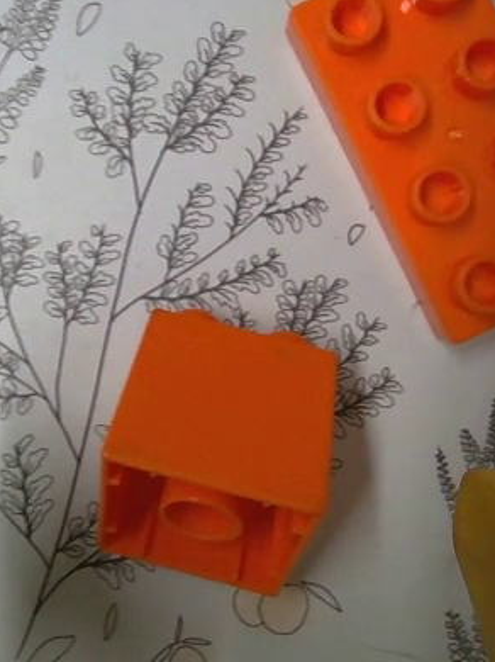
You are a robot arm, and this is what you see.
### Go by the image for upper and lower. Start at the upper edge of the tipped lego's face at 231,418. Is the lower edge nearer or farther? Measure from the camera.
Nearer.

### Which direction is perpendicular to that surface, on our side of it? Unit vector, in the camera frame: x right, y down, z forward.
x=0.12, y=-0.59, z=-0.80

